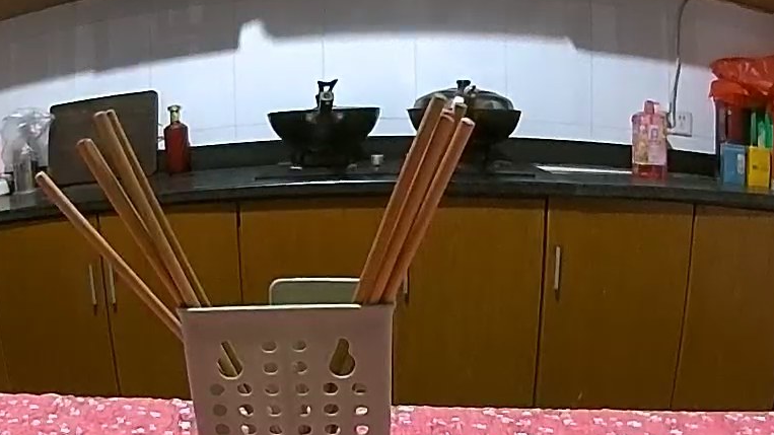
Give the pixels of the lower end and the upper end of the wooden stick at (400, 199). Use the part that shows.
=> (363, 304) and (438, 94)
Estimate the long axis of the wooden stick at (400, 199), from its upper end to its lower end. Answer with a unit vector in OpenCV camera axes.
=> [-0.30, 0.86, 0.41]
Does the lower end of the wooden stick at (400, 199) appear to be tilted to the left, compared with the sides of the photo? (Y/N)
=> Y
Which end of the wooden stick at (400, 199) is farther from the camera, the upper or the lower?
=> the lower end
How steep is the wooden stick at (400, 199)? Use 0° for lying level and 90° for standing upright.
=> 65°
